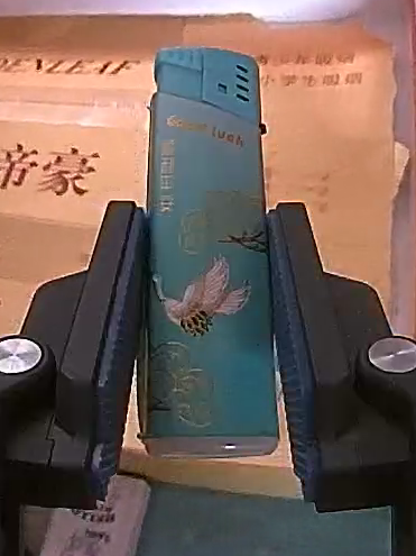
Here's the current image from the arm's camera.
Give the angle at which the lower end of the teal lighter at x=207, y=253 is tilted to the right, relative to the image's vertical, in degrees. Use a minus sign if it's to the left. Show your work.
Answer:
Ends: lower x=210, y=457; upper x=204, y=47
Result: 1
